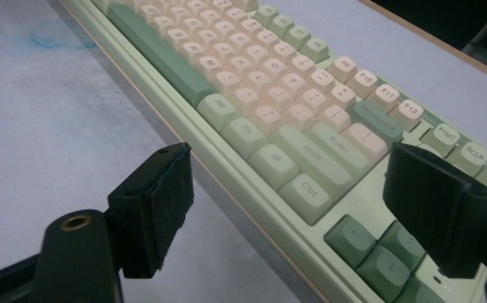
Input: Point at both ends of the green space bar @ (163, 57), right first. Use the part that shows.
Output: (208, 98) and (110, 6)
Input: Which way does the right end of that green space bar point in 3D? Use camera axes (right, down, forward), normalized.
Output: x=0.65, y=0.64, z=-0.41
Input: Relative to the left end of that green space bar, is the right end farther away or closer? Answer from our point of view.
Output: Closer
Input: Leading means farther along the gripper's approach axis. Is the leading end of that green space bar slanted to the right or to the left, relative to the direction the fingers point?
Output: To the left
